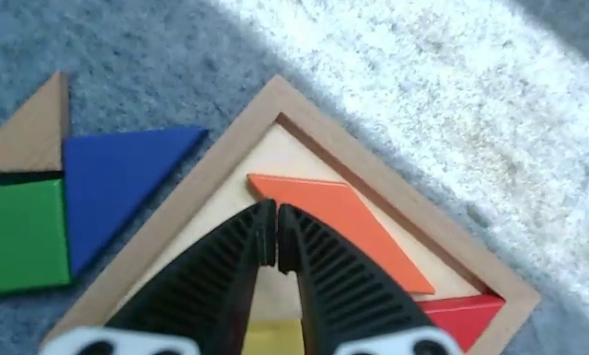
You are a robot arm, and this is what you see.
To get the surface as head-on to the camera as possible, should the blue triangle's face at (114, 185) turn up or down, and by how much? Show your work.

Normal (right, down, forward): (0.03, 0.01, -1.00)
Result: turn it 1° up

